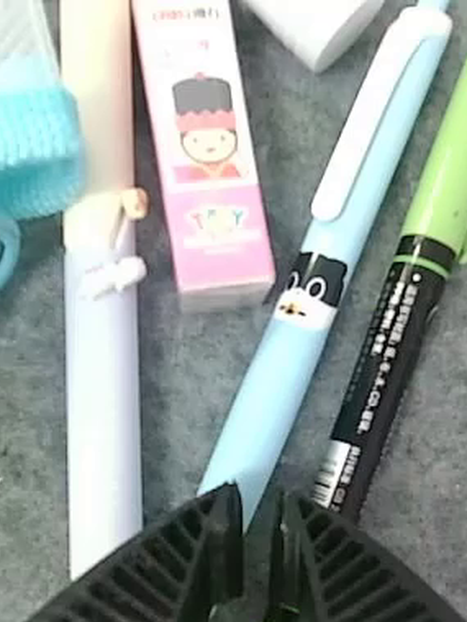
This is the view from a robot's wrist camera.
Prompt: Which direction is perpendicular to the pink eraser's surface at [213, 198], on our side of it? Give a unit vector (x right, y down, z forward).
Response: (0.04, -0.21, -0.98)

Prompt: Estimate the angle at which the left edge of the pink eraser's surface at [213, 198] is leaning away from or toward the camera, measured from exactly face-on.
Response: 1 degree toward.

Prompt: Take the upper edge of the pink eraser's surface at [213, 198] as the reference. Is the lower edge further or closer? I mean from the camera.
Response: Closer.

